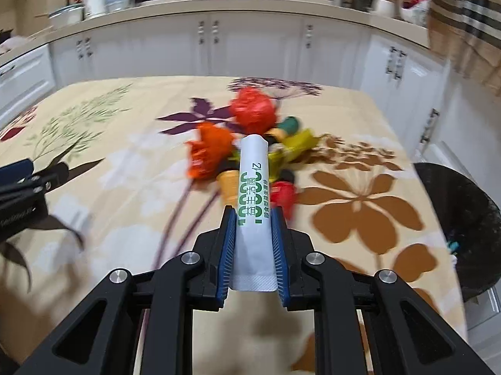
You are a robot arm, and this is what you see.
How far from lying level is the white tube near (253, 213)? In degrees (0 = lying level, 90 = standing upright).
10 degrees
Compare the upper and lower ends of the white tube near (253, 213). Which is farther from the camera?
Upper
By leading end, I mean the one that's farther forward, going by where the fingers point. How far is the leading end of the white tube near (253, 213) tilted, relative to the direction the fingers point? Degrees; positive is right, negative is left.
-1
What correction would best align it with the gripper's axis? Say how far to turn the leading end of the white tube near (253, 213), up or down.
Turn it down by 33 degrees
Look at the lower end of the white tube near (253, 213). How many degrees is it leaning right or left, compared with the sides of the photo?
Right by 1 degree
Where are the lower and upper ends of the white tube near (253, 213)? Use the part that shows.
(254, 291) and (253, 134)
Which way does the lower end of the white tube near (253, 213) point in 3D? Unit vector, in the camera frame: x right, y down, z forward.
x=0.00, y=0.82, z=-0.57
